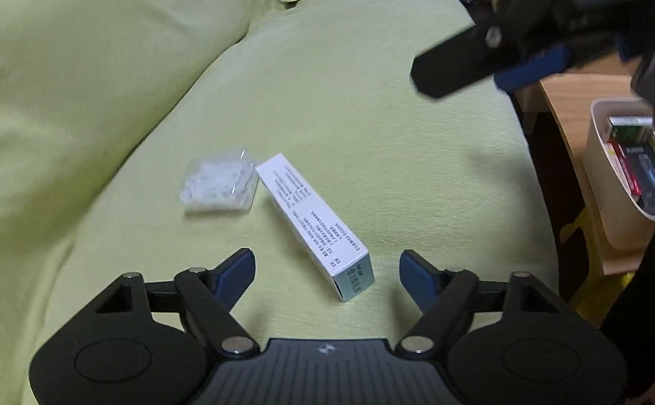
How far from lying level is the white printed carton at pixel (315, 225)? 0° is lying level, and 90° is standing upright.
6°
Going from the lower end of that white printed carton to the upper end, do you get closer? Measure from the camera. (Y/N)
N
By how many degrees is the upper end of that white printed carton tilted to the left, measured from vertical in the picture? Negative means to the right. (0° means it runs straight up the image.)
37
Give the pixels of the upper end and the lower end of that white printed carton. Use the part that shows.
(266, 159) and (366, 289)
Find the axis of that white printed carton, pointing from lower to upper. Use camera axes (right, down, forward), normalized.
(-0.52, -0.61, 0.60)
